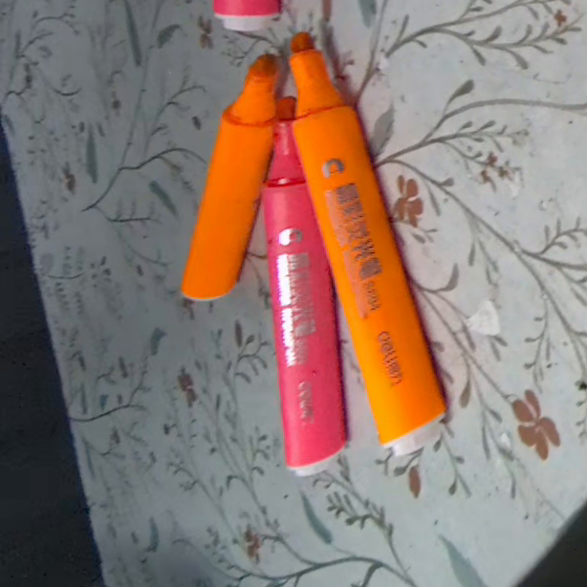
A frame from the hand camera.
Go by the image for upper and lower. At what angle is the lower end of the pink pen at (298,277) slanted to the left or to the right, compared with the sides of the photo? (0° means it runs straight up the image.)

6 deg right

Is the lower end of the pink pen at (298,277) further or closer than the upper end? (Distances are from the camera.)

Further

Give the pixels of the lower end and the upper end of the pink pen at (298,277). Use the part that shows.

(319,470) and (278,98)

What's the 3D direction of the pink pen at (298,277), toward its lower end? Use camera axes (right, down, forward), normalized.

(0.19, 0.92, 0.35)

